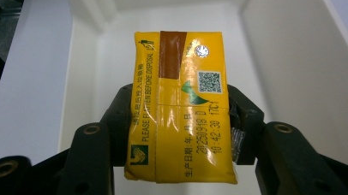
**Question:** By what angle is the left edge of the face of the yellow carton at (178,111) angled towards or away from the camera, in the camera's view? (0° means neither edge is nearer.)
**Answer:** 4 deg towards

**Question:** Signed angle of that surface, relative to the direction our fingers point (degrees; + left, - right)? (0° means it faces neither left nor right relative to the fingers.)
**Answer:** 1

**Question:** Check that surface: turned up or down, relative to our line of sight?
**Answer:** up

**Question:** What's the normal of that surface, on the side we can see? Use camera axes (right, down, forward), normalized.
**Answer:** [0.04, -0.28, -0.96]

